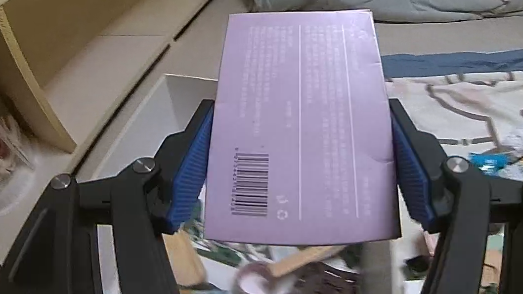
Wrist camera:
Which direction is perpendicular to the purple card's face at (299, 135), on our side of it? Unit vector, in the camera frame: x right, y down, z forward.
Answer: (-0.14, -0.27, -0.95)
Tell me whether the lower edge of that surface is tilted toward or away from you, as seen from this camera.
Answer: Toward
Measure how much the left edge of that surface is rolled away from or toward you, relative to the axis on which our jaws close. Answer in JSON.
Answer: {"direction": "away", "degrees": 3}
